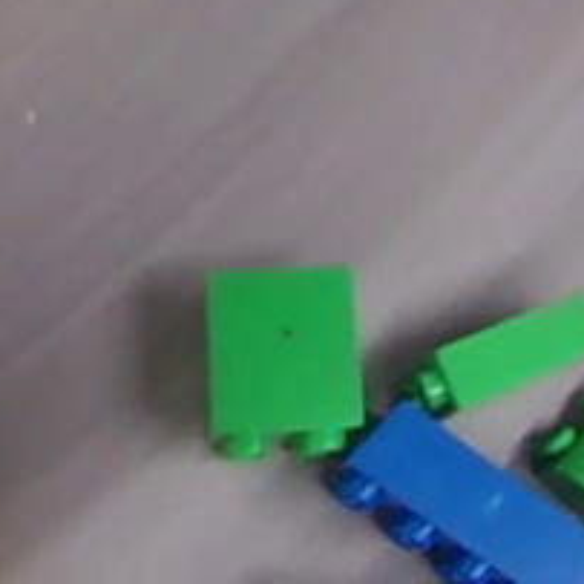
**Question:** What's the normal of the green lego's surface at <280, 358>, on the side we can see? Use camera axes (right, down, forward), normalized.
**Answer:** [0.08, -0.23, -0.97]

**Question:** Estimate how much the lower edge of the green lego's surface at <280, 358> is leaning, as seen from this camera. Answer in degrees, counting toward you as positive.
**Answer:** 10

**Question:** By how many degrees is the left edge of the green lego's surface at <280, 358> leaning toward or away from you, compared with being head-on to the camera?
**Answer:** toward by 4°

